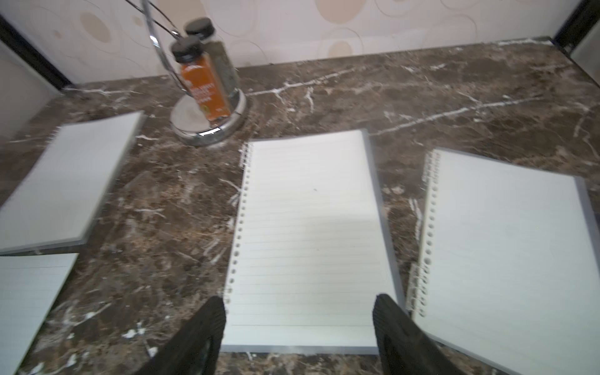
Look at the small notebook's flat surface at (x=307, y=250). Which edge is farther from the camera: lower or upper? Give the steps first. Normal (right, down, forward): (-0.13, -0.53, -0.84)
Result: the upper edge
